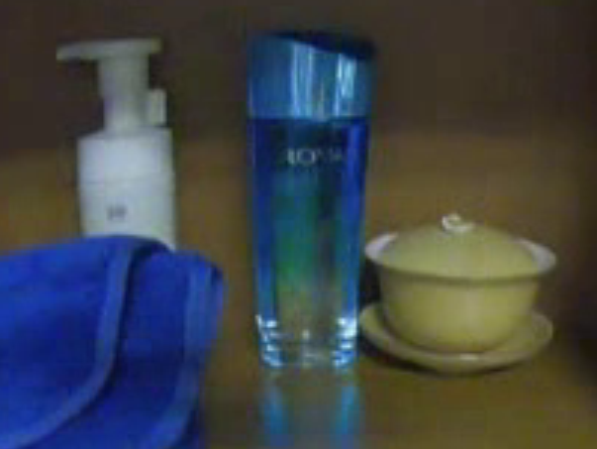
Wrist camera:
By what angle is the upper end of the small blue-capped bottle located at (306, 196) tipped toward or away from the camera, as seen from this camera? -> Toward the camera by 19 degrees.
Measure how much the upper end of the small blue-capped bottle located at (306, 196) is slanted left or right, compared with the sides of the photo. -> Right by 1 degree.
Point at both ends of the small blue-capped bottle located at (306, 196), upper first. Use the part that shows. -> (311, 31) and (306, 366)
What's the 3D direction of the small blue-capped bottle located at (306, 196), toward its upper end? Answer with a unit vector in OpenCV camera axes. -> (-0.01, -0.94, -0.34)
